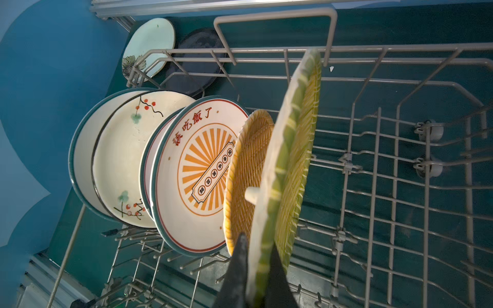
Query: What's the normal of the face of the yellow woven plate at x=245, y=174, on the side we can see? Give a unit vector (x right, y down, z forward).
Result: x=0.88, y=0.07, z=-0.46
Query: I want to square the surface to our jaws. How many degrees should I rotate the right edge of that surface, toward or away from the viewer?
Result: turn it toward the viewer by 62 degrees
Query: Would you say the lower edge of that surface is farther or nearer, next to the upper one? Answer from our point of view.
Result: farther
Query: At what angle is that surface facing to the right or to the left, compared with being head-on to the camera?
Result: to the right by 63 degrees
